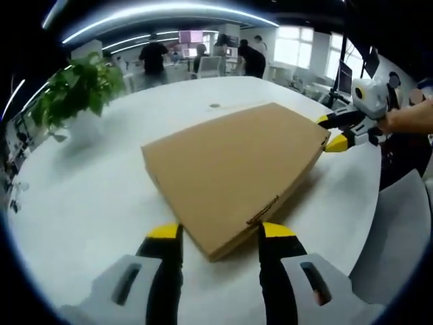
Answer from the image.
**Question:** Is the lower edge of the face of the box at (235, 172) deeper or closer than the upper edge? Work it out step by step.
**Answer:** Normal (right, down, forward): (0.01, -0.70, -0.71)
Result: Closer.

